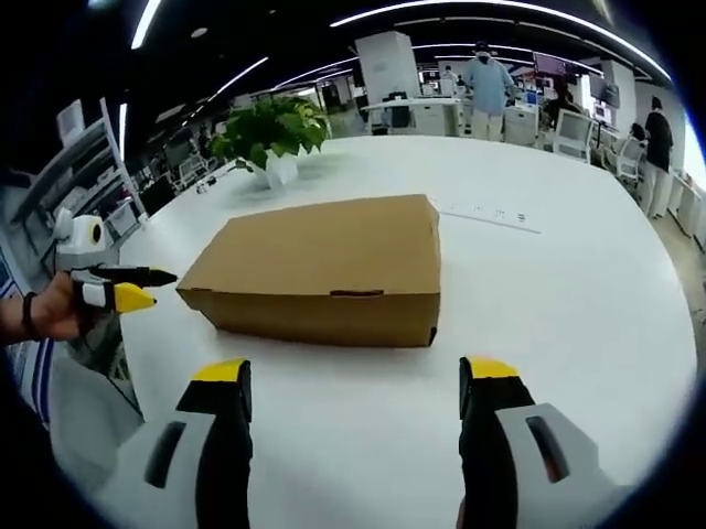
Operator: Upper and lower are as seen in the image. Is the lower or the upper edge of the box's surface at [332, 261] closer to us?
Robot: the lower edge
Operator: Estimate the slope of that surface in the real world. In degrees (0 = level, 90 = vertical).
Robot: 1 deg
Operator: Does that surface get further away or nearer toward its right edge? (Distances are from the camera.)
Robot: nearer
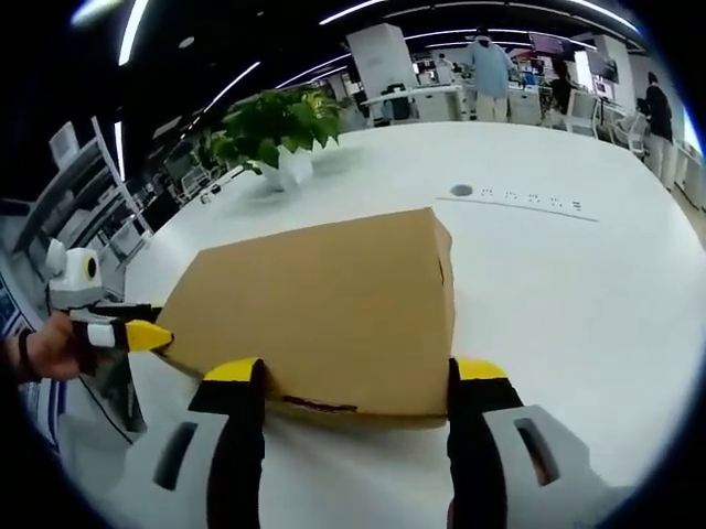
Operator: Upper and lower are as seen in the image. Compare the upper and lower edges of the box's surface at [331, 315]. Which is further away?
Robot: the upper edge
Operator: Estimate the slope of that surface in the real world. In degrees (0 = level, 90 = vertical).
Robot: 3 deg
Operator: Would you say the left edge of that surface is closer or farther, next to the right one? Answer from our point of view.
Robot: farther
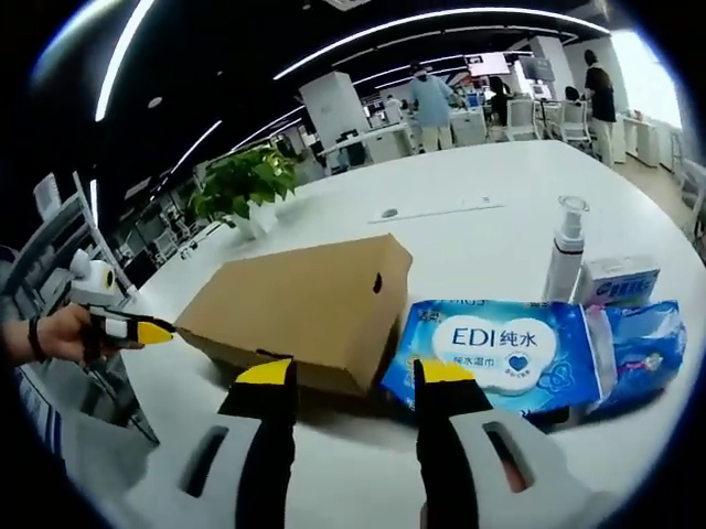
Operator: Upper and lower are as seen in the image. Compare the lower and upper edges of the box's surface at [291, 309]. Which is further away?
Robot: the upper edge
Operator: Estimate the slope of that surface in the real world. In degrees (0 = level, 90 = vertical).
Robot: 3 deg
